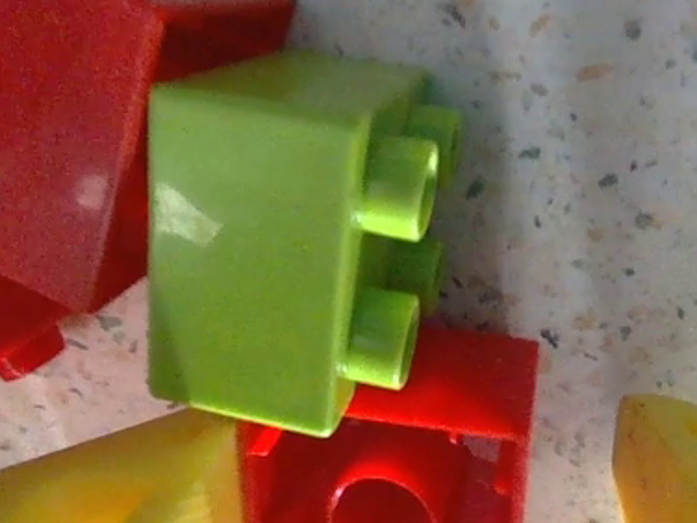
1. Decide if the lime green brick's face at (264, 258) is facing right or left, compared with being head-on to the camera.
left
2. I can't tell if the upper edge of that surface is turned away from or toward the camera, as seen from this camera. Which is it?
toward
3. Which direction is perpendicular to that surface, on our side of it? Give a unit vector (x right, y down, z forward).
[-0.29, 0.36, -0.89]
